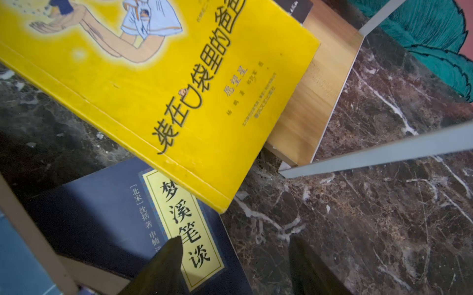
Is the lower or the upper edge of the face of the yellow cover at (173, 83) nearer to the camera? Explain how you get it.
Normal (right, down, forward): (0.18, -0.17, -0.97)
Result: Lower.
